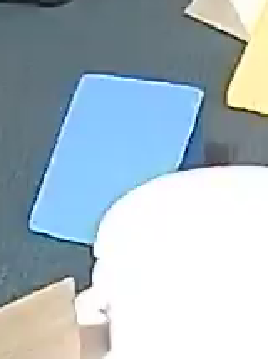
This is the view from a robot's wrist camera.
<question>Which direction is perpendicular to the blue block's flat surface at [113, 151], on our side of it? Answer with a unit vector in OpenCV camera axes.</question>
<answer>x=-0.38, y=-0.32, z=-0.87</answer>
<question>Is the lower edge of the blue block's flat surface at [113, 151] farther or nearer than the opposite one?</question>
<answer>Nearer.</answer>
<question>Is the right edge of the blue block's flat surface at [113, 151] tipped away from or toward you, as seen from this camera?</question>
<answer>Toward me.</answer>
